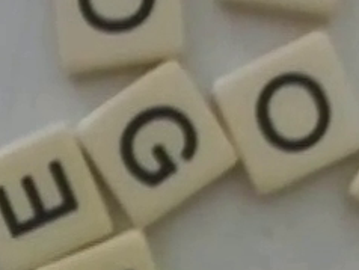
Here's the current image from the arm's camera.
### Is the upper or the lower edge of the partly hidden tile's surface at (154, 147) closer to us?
The lower edge.

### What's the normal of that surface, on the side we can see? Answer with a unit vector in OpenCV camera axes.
x=0.04, y=-0.19, z=-0.98

